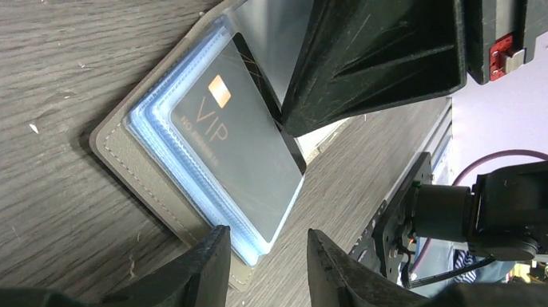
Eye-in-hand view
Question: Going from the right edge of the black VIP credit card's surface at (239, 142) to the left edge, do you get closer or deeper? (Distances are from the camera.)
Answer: Closer

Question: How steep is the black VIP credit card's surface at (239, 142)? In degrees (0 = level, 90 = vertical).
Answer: 1°

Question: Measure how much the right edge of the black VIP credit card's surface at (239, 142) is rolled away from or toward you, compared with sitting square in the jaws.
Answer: 54° away

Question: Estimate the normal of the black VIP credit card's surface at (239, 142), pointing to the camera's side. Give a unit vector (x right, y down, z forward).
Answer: x=0.81, y=0.00, z=-0.59

